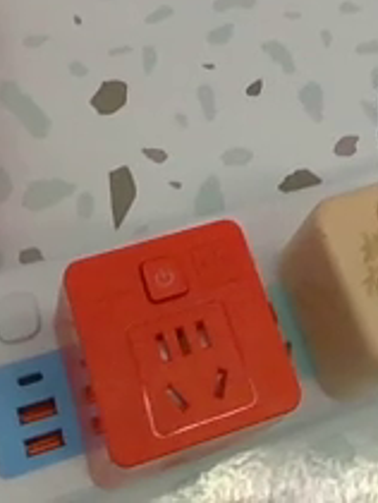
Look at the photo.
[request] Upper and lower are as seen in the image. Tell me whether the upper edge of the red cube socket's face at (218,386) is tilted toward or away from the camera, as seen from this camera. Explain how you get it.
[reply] Normal (right, down, forward): [0.16, -0.28, -0.95]
Result: Away.
